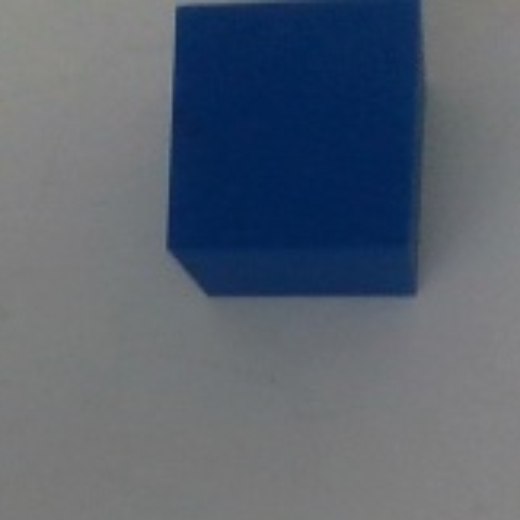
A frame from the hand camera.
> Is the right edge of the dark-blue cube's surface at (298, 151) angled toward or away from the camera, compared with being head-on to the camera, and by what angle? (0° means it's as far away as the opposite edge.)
Toward by 5 degrees.
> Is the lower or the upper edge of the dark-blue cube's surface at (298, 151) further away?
Upper.
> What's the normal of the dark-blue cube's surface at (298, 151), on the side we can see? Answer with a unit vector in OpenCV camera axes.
(-0.11, -0.23, -0.97)
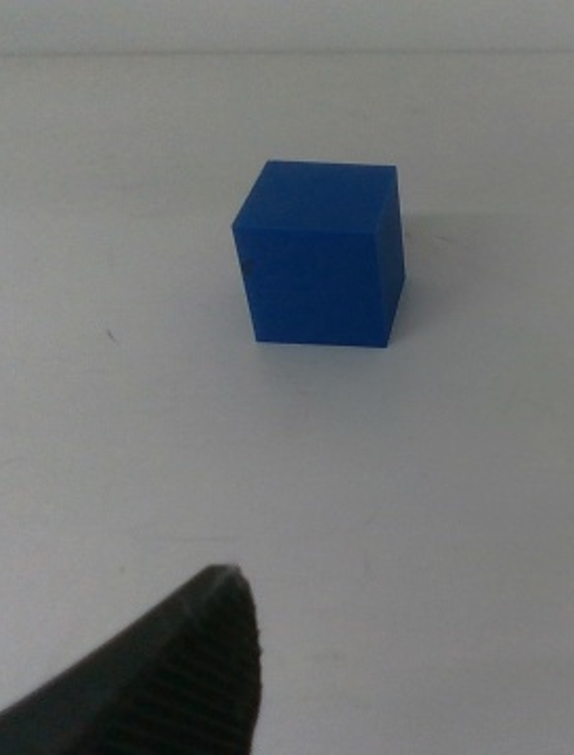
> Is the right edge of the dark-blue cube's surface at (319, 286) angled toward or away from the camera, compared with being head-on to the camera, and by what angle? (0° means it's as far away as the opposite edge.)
Toward by 11 degrees.
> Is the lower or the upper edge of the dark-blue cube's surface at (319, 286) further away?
Lower.
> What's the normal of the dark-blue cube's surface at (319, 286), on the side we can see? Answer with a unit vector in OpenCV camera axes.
(-0.18, 0.68, -0.71)
